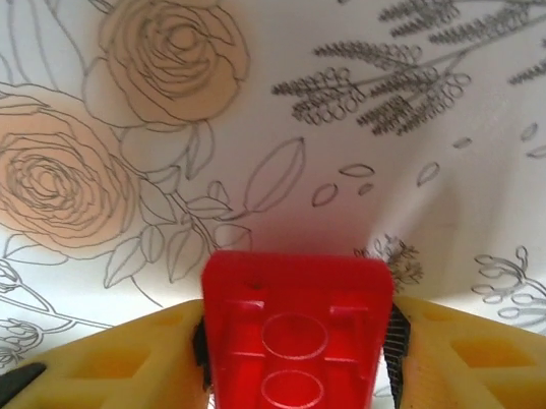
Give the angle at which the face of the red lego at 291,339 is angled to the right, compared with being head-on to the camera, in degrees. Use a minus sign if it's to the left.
-4
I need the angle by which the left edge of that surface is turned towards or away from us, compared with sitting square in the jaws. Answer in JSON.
{"direction": "away", "degrees": 2}
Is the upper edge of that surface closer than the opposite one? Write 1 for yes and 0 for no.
1
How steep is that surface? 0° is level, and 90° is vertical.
7°
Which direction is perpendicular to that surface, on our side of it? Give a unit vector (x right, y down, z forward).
x=-0.09, y=0.44, z=-0.89
